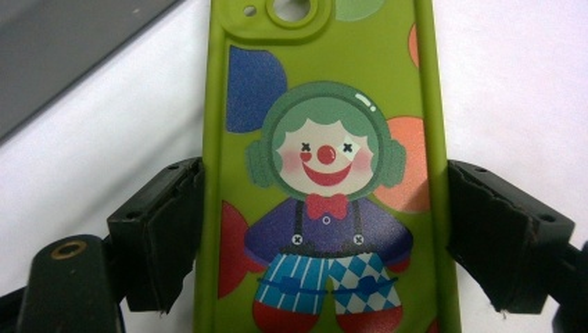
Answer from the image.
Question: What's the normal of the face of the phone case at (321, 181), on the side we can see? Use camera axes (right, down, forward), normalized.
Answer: [0.00, -0.19, -0.98]

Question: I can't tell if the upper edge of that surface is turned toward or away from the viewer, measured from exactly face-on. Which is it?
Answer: Away from the viewer.

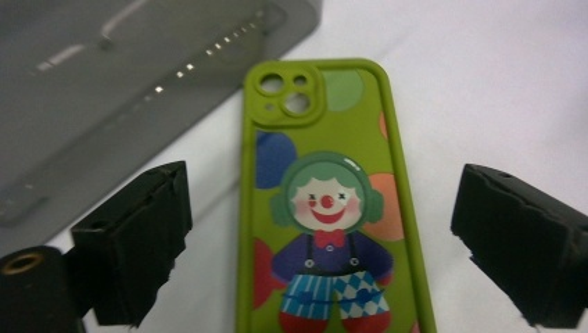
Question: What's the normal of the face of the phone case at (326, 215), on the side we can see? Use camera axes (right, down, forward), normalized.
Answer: [-0.01, -0.39, -0.92]

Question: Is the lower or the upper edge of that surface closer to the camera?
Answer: The lower edge.

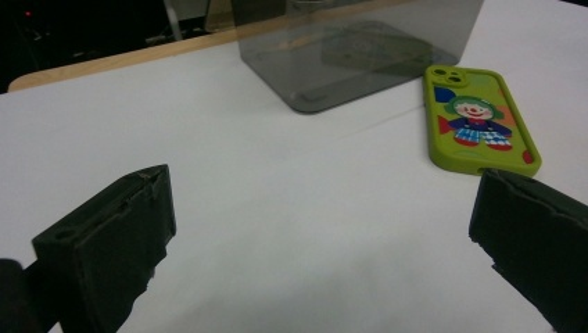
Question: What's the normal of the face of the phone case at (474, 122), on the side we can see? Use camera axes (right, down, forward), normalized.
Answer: [-0.02, -0.71, -0.71]

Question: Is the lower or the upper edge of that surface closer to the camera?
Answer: The lower edge.

